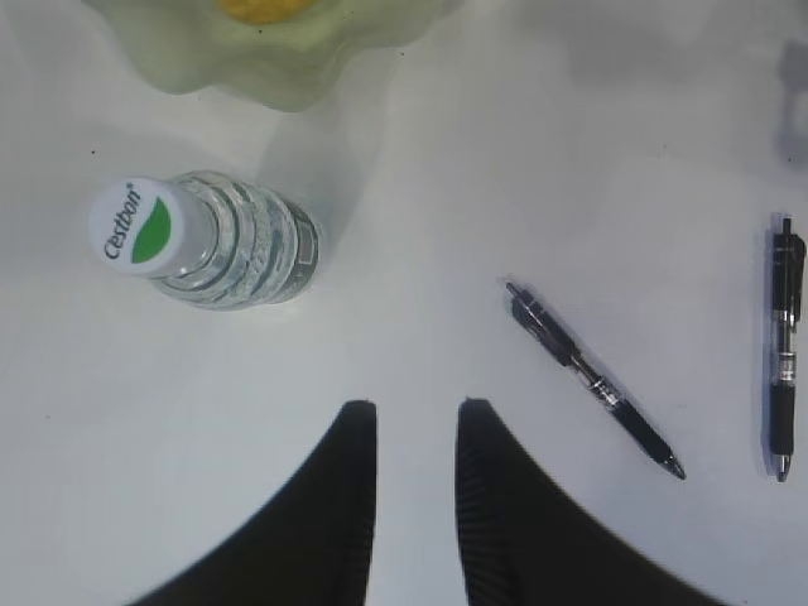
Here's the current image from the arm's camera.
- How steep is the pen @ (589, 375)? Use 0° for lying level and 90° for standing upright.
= 1°
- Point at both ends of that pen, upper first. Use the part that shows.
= (504, 286) and (685, 477)
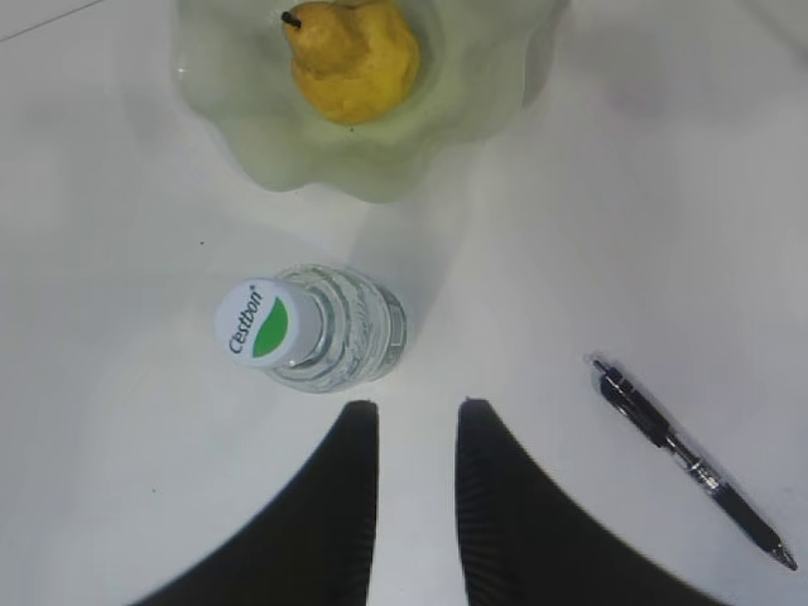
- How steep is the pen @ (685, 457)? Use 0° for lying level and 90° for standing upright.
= 1°
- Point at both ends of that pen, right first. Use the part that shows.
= (797, 568) and (590, 363)
